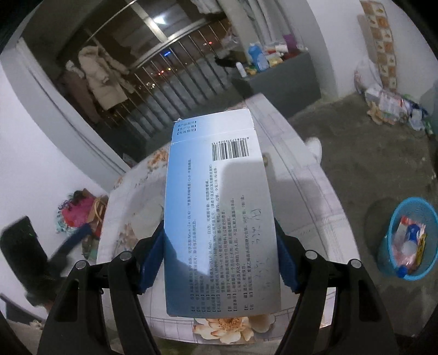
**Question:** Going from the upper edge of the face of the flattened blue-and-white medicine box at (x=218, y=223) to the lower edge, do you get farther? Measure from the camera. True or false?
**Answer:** false

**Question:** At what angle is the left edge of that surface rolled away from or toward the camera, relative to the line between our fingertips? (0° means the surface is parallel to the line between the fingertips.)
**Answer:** away by 9°

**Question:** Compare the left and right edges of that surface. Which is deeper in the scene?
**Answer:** left

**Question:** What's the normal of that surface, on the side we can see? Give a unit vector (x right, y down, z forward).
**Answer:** x=-0.15, y=-0.45, z=-0.88

